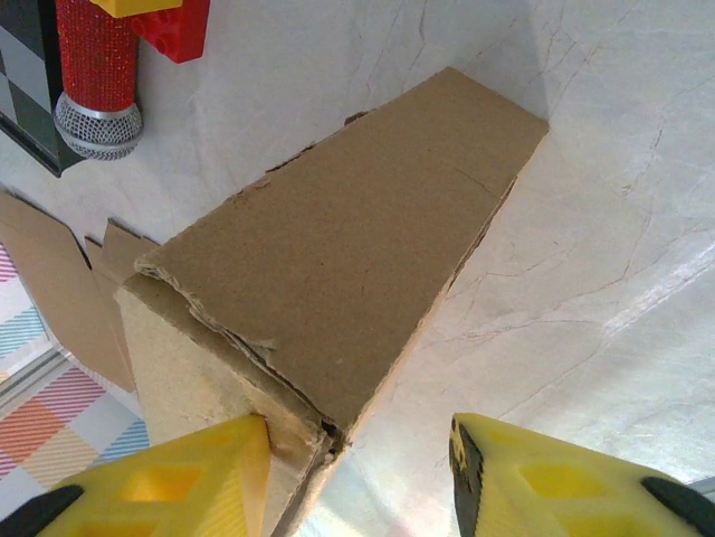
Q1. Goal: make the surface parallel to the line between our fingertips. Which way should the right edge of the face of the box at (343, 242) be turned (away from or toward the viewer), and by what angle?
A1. turn it toward the viewer by 17°

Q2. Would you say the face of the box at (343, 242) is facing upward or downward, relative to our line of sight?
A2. up

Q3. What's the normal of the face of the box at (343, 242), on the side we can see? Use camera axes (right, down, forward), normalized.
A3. x=0.28, y=-0.62, z=-0.73

